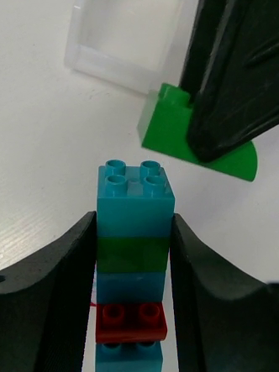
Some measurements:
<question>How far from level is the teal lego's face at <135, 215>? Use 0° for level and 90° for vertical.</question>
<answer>37°</answer>
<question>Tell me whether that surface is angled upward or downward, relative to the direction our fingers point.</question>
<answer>Up</answer>
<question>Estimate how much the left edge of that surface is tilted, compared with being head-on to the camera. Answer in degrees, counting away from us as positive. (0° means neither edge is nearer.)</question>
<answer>-4</answer>
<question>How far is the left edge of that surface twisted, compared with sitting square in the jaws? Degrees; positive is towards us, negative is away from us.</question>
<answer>5</answer>
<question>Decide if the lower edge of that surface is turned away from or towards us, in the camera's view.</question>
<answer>Away</answer>
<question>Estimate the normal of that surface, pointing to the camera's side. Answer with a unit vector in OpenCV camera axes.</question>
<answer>[0.06, 0.43, -0.90]</answer>
